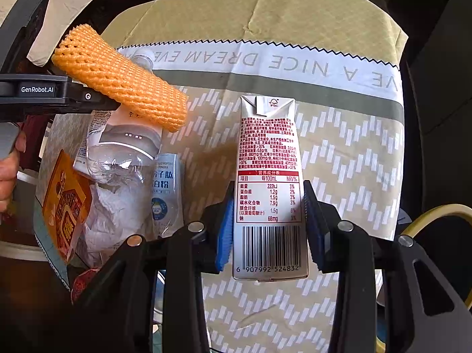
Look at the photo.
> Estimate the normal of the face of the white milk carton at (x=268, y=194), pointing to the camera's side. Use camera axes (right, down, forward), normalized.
x=-0.06, y=-0.33, z=-0.94
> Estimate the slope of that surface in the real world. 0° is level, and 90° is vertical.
15 degrees
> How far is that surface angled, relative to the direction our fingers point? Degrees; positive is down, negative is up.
-45
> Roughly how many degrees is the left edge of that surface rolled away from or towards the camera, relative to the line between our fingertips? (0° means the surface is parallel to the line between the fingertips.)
Towards by 4 degrees
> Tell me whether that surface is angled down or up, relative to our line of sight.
Up
